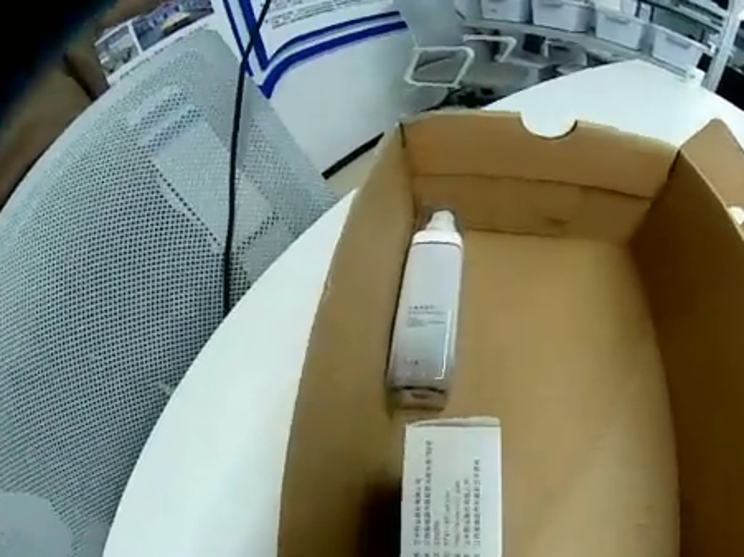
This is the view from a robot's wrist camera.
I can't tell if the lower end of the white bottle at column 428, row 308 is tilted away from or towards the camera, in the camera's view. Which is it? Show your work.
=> Ends: lower column 416, row 407; upper column 443, row 210
Axis, upper to lower (right, down, forward): [-0.18, 0.79, -0.58]
Result: towards
